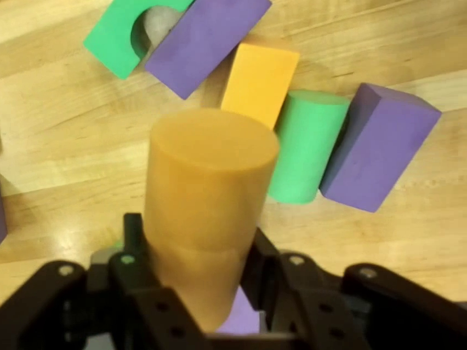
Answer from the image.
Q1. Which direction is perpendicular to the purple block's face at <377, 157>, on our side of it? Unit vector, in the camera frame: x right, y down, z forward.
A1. (0.04, 0.45, -0.89)

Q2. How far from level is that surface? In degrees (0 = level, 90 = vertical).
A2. 1°.

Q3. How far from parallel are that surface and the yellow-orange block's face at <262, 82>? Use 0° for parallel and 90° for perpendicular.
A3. 2°.

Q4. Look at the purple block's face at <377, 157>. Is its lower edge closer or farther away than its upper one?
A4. Farther away.

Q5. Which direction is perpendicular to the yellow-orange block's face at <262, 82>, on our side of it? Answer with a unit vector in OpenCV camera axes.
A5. (0.04, 0.48, -0.88)

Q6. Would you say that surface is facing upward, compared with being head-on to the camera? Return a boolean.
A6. False

